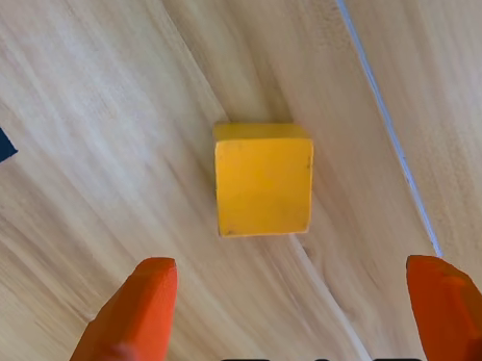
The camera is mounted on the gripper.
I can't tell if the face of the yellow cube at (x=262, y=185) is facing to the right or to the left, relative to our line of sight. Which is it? To the right
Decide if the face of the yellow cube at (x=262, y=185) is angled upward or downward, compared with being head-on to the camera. Downward
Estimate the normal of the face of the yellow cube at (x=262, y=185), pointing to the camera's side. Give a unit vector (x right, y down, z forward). [0.10, 0.27, -0.96]
